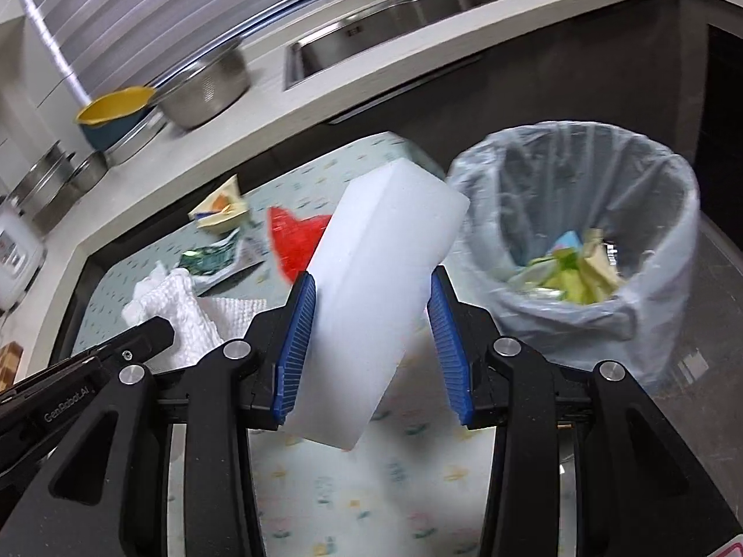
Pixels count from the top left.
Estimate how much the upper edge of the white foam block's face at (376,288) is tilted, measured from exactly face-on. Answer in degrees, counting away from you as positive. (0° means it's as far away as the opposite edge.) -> -7
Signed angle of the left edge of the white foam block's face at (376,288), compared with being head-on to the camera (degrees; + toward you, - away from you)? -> 9
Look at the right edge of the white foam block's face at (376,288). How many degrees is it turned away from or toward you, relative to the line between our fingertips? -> away by 8°
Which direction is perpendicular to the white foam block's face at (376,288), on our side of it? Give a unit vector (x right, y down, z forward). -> x=0.14, y=0.09, z=-0.99
